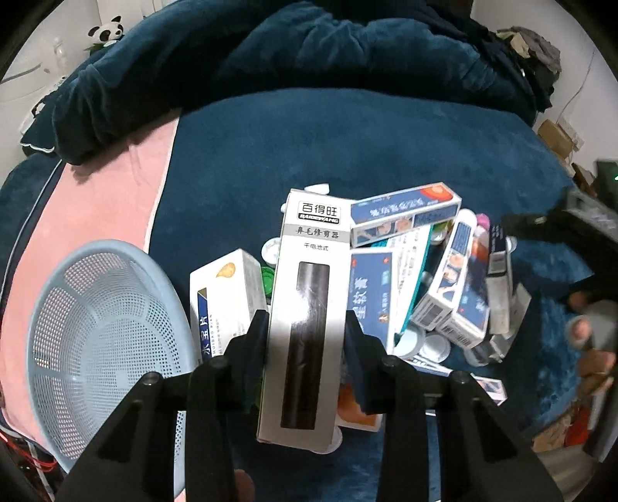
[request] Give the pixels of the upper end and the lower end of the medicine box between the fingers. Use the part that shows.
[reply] [321, 193] and [290, 448]
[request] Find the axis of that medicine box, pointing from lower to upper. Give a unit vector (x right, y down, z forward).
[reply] x=0.11, y=-0.91, z=0.40
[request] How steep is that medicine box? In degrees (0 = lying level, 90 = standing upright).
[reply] 6 degrees
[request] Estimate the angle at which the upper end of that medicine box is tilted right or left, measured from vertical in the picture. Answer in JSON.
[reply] {"direction": "right", "degrees": 7}
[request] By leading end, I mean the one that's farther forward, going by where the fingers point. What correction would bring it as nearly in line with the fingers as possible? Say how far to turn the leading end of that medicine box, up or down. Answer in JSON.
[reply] {"turn": "down", "degrees": 53}
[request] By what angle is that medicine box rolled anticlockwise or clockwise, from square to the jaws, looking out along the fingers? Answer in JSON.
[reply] {"direction": "clockwise", "degrees": 8}
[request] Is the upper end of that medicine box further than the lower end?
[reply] yes
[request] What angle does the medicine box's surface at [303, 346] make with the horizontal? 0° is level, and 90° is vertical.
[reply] 6 degrees
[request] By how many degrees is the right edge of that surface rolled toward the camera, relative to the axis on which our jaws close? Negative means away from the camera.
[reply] 1
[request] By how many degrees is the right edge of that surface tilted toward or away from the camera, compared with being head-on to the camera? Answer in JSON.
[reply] {"direction": "toward", "degrees": 2}
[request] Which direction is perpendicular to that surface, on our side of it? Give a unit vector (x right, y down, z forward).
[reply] x=-0.01, y=-0.41, z=-0.91
